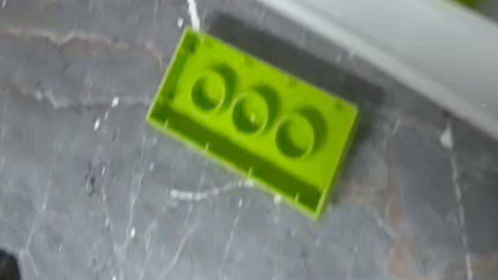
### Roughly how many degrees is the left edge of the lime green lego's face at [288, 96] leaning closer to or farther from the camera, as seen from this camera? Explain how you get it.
Normal (right, down, forward): [-0.41, 0.04, -0.91]
Result: Farther by 20°

